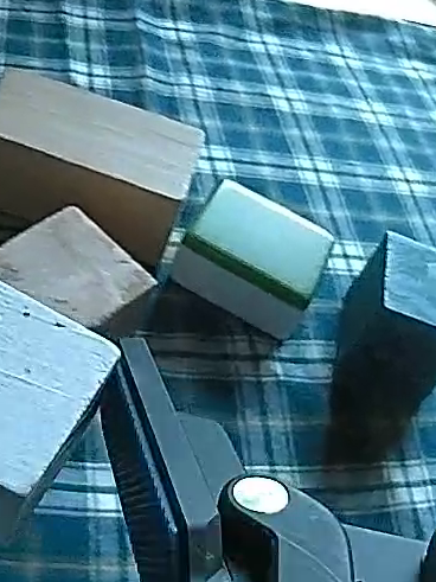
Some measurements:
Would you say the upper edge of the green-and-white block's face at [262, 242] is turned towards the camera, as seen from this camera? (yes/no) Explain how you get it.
Normal (right, down, forward): [0.29, -0.53, -0.80]
Result: no
